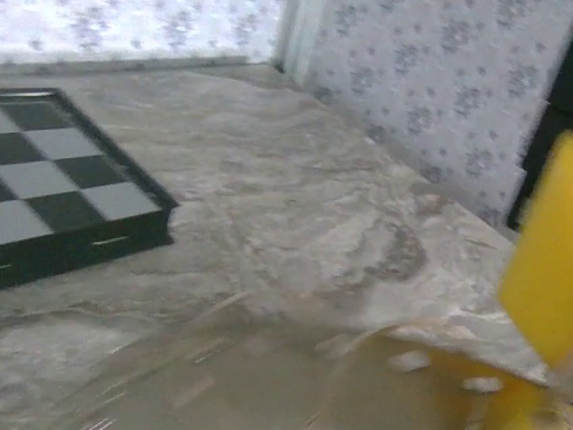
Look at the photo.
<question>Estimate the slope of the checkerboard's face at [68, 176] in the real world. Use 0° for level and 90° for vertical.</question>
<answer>0 degrees.</answer>
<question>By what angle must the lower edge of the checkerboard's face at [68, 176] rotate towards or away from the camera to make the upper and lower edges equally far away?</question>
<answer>Turn it away from the camera by 55 degrees.</answer>
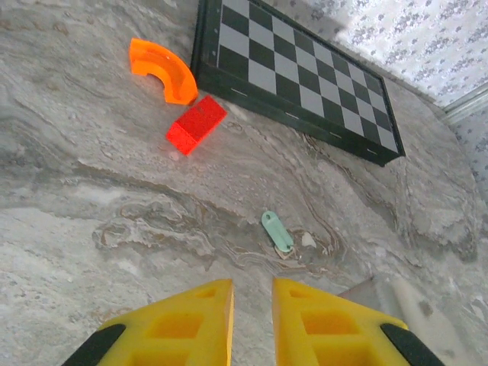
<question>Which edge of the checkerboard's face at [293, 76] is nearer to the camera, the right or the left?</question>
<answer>The left edge.</answer>
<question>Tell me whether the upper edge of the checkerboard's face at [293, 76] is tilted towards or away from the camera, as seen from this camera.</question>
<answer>Away from the camera.</answer>
